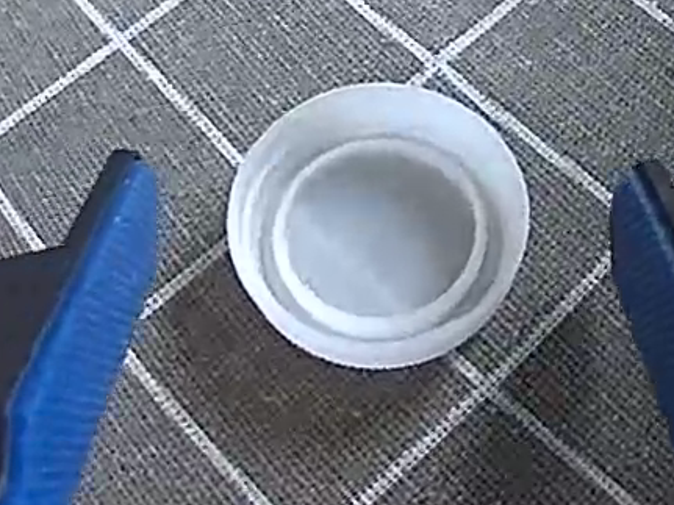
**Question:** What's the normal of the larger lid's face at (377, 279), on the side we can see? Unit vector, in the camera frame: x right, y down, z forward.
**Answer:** (-0.15, 0.12, -0.98)

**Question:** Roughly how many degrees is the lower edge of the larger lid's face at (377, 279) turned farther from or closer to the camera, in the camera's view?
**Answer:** Farther from the camera by 8°.

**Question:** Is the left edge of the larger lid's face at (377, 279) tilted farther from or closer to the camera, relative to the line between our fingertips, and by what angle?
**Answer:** Farther from the camera by 7°.

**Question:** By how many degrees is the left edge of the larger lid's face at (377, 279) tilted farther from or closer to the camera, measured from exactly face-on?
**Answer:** Farther from the camera by 6°.

